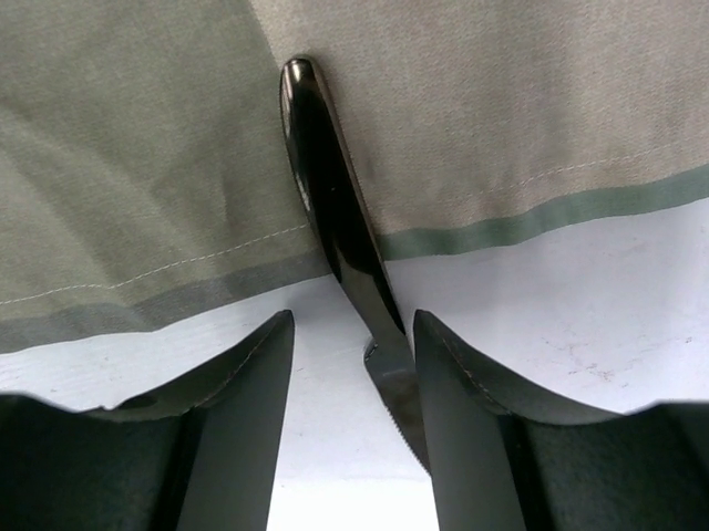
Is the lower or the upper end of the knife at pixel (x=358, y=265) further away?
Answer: Lower
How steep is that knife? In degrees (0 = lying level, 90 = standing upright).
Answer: 2 deg
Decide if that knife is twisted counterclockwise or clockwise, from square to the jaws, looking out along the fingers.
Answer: CCW
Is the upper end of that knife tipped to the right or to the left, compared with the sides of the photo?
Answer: Left
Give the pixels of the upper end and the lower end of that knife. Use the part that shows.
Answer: (x=287, y=59) and (x=428, y=470)
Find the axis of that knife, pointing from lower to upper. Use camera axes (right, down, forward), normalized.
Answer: x=-0.27, y=-0.77, z=-0.58
